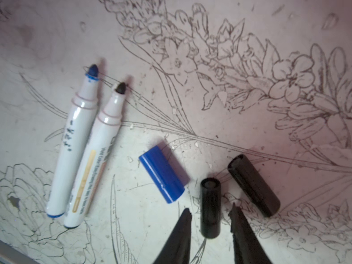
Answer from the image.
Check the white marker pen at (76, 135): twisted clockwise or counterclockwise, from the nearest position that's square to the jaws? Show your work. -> Ends: upper (95, 65); lower (53, 217)
Axis, lower to upper (right, down, forward): [0.42, -0.81, -0.40]
Fingers: [0.19, -0.46, 0.87]
Result: Clockwise.
